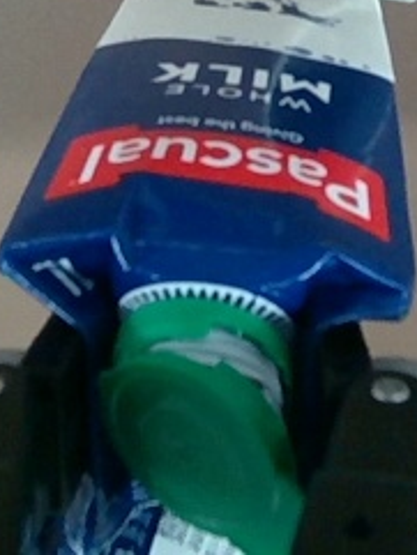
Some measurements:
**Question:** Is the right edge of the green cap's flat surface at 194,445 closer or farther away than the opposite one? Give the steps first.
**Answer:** Normal (right, down, forward): [-0.37, 0.47, -0.80]
Result: Closer.

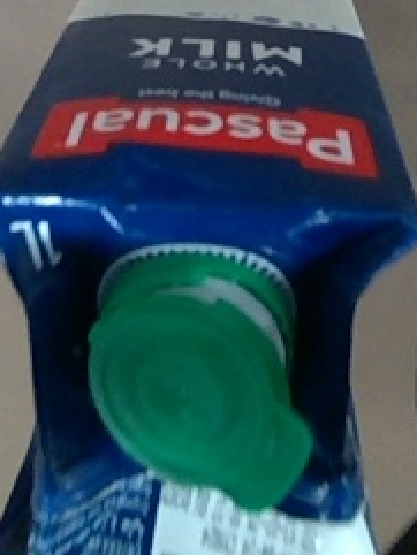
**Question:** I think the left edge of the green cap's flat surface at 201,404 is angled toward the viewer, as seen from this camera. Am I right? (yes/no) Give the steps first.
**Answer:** Normal (right, down, forward): [-0.19, 0.46, -0.87]
Result: No.

